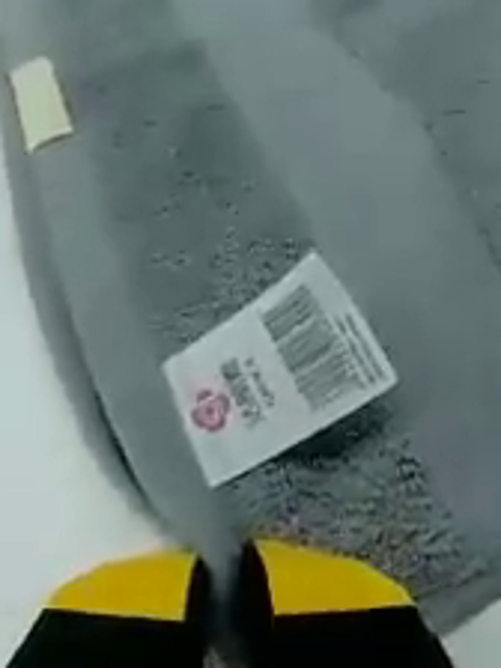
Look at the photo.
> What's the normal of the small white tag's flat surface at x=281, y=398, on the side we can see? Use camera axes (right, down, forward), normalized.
x=-0.41, y=-0.30, z=-0.86
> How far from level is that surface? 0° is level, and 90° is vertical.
18 degrees
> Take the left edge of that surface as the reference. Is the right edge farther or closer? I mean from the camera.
Closer
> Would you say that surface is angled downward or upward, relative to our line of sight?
Up
